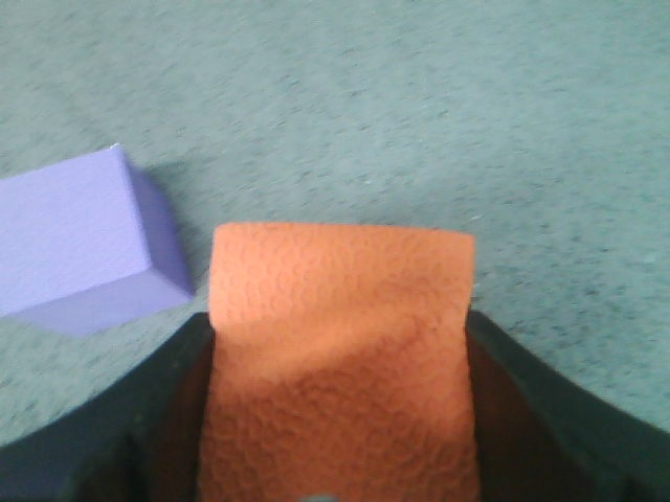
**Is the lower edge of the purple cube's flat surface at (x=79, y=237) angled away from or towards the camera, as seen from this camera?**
towards

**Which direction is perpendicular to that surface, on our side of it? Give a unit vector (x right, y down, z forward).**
(-0.04, -0.30, -0.95)

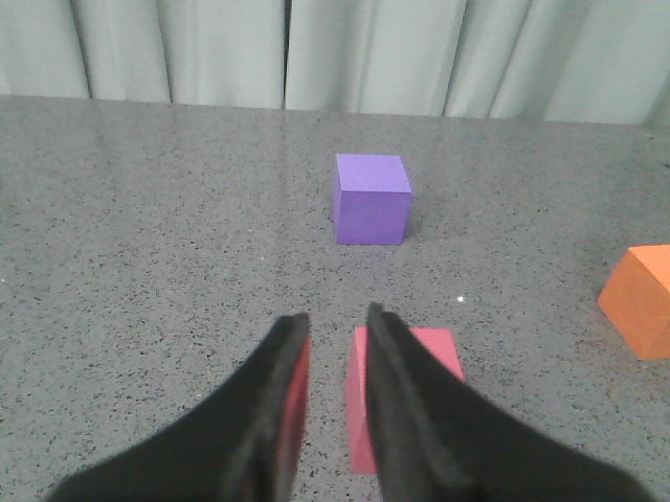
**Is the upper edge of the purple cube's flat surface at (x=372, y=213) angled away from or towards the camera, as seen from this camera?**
towards

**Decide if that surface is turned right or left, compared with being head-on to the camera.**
right

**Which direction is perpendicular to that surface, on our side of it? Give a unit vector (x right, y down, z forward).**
(0.07, 0.66, -0.74)

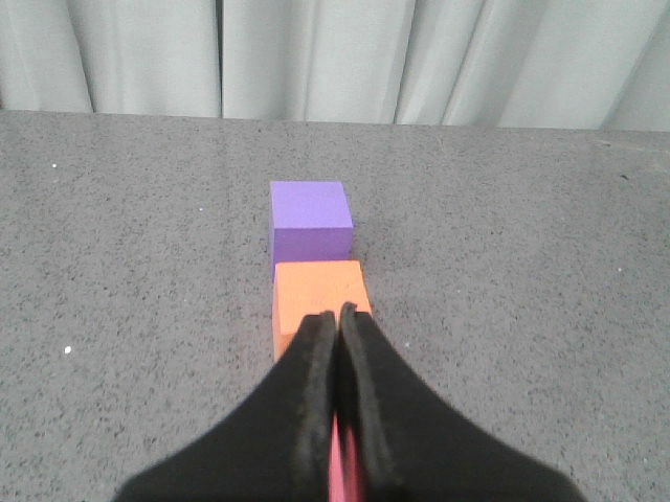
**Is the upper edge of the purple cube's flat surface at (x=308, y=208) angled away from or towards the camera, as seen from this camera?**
away

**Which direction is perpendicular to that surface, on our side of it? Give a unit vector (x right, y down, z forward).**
(0.10, -0.72, -0.68)

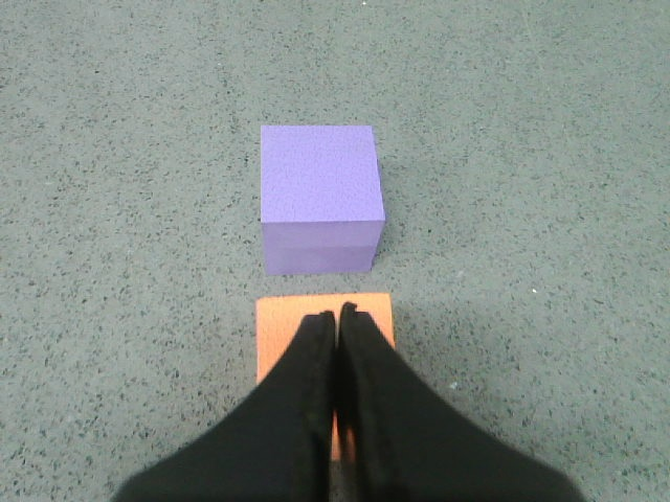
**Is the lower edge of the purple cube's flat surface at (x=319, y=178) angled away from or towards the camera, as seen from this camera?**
towards

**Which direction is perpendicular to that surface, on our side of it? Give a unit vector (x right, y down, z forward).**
(0.05, -0.46, -0.89)

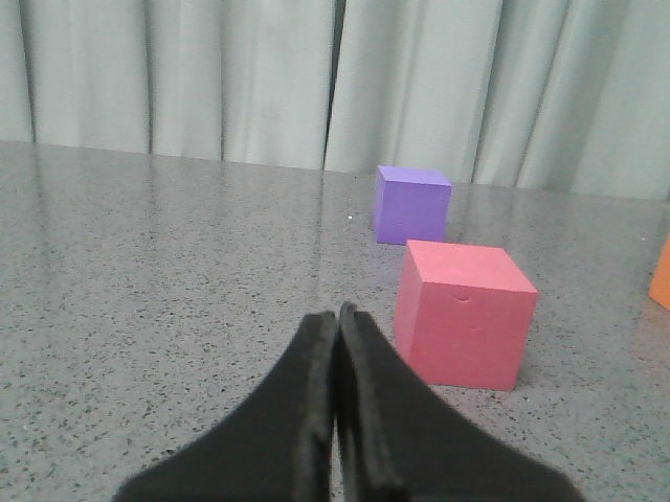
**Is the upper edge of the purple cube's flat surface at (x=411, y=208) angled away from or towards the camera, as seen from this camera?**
towards

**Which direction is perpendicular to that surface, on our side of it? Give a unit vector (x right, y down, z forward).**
(0.03, 0.38, -0.92)

